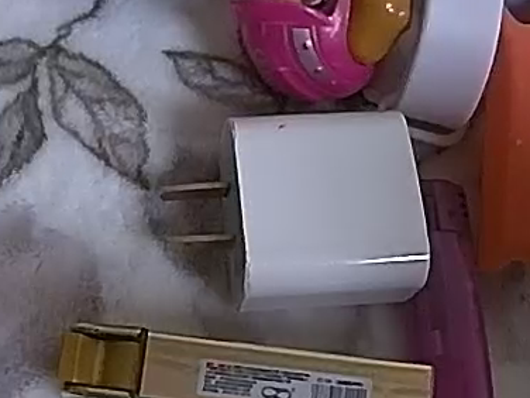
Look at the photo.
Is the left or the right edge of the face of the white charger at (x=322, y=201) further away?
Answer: the right edge
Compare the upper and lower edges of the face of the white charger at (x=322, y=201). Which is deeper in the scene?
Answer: the upper edge
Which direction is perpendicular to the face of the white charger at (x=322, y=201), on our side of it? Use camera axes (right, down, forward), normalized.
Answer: (0.15, -0.35, -0.92)
